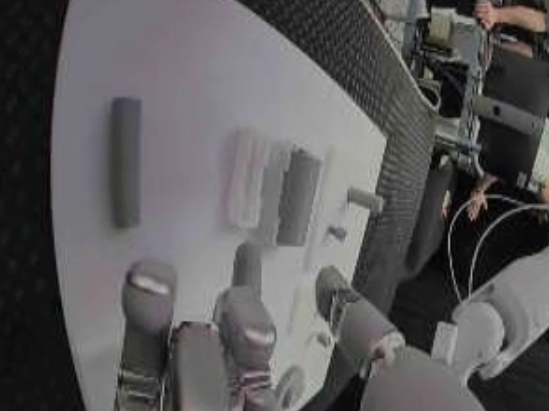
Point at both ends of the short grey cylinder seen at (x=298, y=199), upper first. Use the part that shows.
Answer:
(x=307, y=152) and (x=289, y=246)
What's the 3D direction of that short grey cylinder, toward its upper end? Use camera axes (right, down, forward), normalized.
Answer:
x=0.21, y=-0.97, z=-0.12
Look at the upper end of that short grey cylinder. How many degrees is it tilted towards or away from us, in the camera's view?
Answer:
5° towards.
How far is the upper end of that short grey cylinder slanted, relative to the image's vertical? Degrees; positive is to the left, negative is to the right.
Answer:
-11
